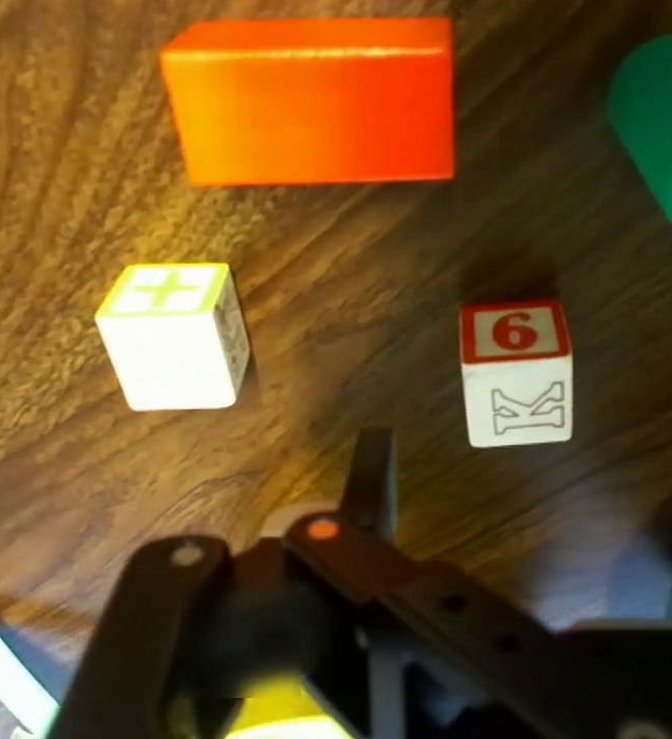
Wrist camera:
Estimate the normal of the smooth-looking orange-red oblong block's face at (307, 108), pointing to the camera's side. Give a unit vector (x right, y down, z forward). (-0.10, 0.60, -0.79)
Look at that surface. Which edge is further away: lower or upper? lower
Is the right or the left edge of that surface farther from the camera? left
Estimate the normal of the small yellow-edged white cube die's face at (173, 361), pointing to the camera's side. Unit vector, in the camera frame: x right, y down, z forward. (-0.06, 0.59, -0.81)
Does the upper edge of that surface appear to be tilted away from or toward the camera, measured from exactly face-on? toward
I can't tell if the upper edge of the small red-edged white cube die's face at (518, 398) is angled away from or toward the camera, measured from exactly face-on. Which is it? toward
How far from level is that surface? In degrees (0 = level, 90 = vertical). 2°
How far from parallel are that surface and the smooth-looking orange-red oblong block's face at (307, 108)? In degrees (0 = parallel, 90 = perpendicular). 1°
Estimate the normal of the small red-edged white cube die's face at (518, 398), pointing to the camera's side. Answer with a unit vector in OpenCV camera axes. (-0.09, 0.62, -0.78)
